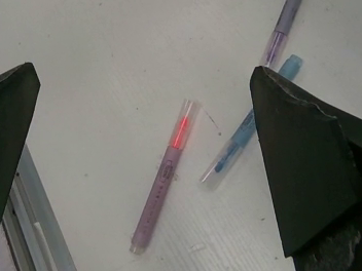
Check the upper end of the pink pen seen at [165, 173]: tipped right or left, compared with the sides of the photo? Right
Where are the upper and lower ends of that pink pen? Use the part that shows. [193, 101] and [135, 253]
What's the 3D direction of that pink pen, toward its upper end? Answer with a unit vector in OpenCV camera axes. (0.37, -0.93, 0.06)
